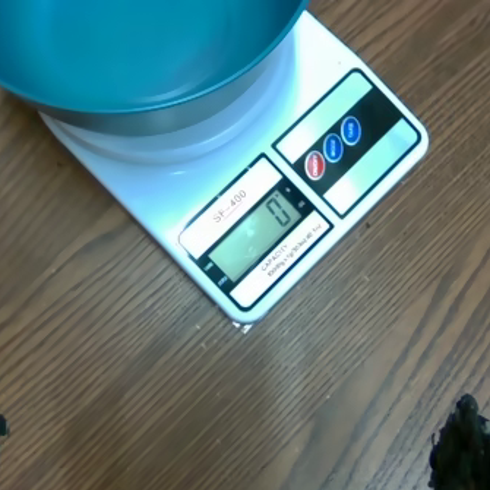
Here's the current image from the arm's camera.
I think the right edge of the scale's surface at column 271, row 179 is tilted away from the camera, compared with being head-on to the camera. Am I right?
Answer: yes
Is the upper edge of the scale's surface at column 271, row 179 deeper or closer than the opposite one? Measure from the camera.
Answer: deeper
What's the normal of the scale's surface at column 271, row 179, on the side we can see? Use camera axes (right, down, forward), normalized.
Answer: x=0.09, y=-0.13, z=-0.99
